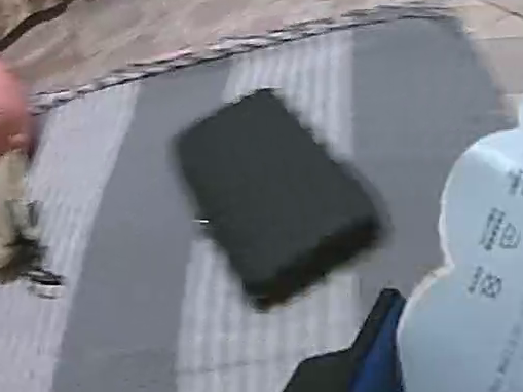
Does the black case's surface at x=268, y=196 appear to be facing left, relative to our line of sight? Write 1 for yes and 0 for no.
1

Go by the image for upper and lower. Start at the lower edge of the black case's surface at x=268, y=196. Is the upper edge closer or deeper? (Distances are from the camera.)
Deeper

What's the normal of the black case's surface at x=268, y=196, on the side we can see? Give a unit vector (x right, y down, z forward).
(-0.37, -0.68, -0.63)

